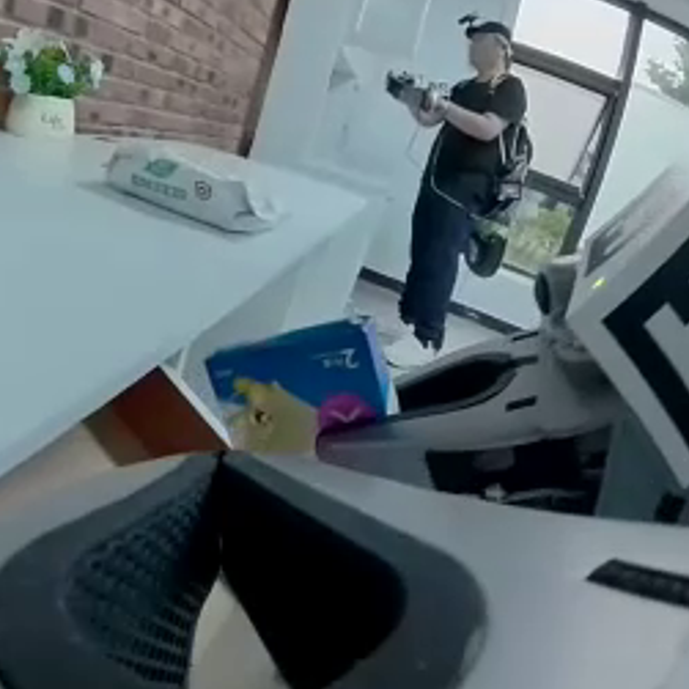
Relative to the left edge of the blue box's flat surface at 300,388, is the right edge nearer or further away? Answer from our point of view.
Nearer

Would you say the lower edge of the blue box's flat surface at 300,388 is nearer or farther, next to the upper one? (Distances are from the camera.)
Farther

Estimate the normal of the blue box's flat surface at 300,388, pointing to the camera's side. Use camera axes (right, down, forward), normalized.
[-0.23, 0.30, -0.93]

